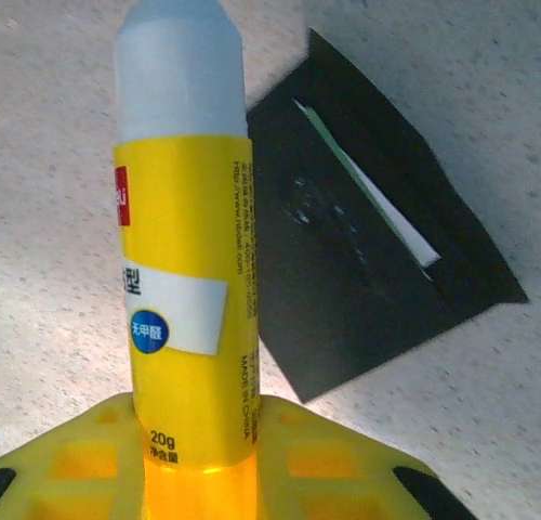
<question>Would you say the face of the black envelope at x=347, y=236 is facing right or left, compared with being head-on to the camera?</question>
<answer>left</answer>
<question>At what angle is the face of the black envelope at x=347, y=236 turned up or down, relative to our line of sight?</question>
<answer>1 degree down</answer>
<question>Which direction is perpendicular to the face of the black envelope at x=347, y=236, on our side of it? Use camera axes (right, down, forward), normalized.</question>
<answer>[-0.31, 0.07, -0.95]</answer>
